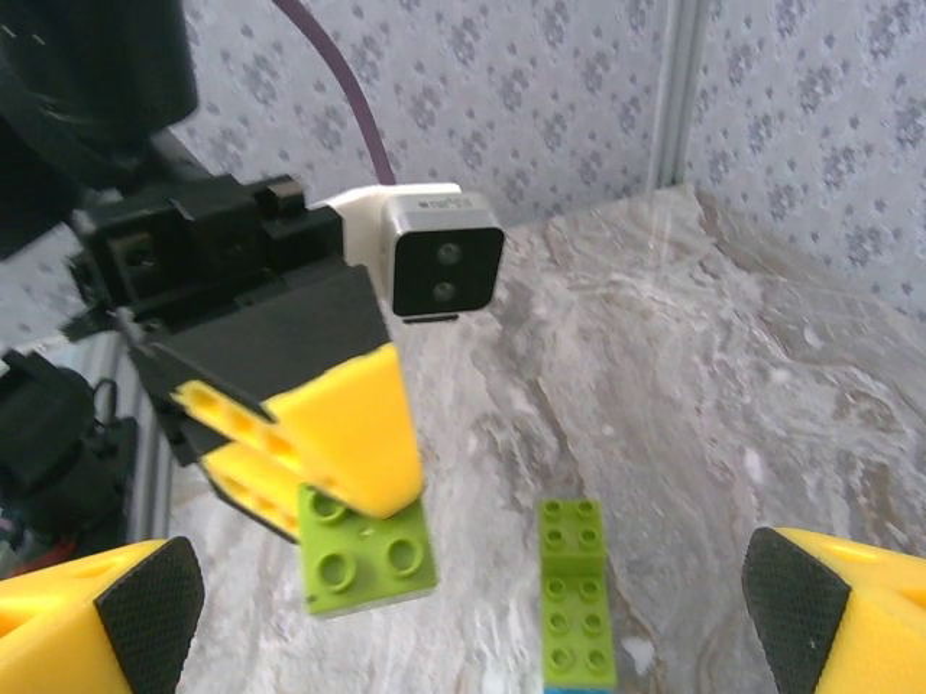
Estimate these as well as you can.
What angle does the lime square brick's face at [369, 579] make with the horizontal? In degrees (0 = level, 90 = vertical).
32°.
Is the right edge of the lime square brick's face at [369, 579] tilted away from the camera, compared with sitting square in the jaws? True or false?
True.
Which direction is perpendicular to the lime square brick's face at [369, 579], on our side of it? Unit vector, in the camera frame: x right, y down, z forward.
(0.13, -0.34, -0.93)
